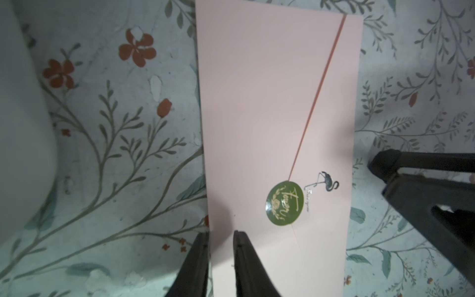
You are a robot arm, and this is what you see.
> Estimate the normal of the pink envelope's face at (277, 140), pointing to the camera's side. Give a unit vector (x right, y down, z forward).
[0.30, 0.13, -0.94]
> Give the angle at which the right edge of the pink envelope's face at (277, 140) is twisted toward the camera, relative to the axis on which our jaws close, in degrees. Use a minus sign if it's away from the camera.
-14
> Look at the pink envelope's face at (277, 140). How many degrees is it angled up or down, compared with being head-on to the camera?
6 degrees down
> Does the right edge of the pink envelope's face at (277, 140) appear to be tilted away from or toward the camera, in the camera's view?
Away from the camera
